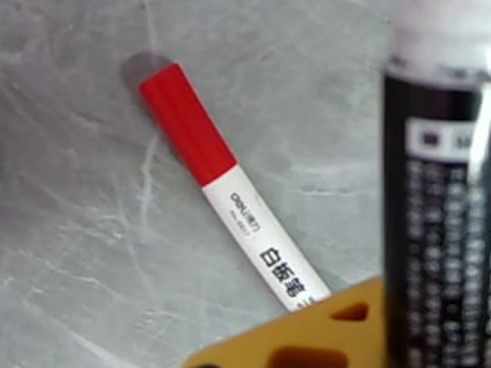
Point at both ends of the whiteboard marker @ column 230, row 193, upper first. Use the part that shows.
column 156, row 73 and column 313, row 306
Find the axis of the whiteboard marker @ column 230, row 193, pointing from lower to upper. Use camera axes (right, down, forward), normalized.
x=-0.55, y=-0.83, z=-0.12
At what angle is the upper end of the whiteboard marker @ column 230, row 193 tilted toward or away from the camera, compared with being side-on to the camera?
Toward by 7 deg
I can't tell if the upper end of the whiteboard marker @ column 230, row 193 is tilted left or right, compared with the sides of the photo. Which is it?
Left
